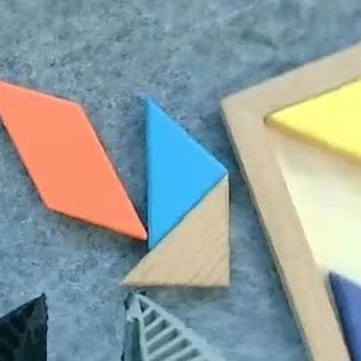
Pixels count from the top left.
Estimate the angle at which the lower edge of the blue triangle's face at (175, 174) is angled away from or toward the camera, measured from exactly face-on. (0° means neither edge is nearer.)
toward the camera by 4°
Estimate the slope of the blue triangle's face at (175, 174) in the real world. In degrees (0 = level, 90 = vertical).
1°
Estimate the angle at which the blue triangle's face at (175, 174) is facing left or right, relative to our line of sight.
right by 3°
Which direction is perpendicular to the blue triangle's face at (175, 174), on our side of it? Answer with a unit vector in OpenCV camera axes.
[0.06, -0.07, -1.00]
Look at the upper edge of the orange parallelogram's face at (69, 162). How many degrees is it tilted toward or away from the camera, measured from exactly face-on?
away from the camera by 7°
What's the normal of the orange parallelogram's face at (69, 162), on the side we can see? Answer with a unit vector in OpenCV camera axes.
[0.09, -0.08, -0.99]
